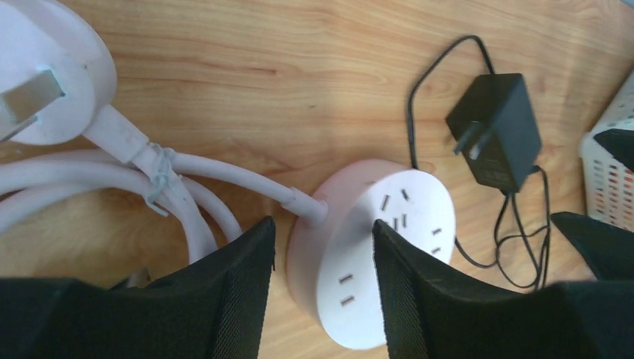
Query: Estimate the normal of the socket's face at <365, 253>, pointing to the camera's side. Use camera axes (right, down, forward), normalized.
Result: (0.52, 0.19, -0.83)
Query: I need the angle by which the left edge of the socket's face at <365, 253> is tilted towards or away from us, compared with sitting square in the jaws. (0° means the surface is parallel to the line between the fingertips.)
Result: Towards us by 33°
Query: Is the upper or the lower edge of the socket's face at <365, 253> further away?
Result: The lower edge
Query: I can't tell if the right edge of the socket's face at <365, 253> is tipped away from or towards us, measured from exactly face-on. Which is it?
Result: Away from us
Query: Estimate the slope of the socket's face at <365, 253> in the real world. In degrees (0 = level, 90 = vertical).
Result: 3°
